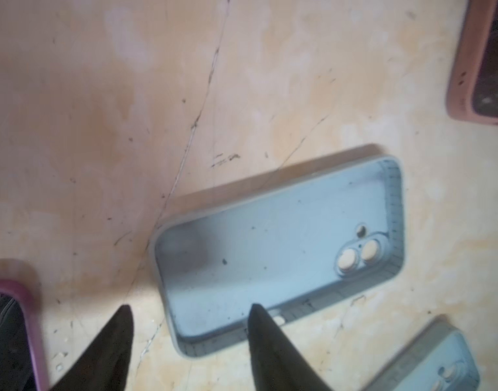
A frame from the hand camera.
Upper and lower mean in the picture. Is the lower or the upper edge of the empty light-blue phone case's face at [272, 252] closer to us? upper
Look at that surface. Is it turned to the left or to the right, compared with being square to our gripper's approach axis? right
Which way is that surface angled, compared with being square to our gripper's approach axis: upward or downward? up
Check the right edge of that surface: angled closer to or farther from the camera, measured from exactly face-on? farther
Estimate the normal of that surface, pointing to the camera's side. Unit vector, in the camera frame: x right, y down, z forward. x=0.45, y=0.17, z=-0.88
